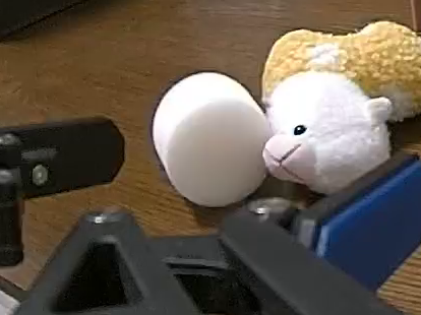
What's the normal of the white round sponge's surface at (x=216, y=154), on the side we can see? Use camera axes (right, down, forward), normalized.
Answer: (0.20, 0.37, -0.91)
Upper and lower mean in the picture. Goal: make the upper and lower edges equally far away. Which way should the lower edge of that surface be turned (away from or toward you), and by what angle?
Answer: Turn it 22° toward me
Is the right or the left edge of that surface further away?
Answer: The right edge
